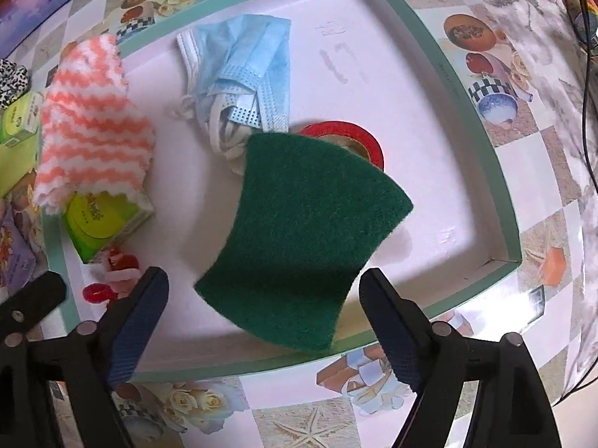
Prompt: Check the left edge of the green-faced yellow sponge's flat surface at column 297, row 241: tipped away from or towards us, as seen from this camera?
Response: away

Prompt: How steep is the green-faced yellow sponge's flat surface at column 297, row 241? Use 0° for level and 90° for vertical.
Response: 12 deg

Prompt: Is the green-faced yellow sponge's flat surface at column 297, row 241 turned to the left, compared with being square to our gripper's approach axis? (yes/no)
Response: yes

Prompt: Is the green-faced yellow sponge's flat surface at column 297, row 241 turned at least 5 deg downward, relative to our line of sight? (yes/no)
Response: yes

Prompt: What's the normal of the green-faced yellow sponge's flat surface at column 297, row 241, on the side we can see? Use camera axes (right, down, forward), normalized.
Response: [-0.16, 0.17, -0.97]

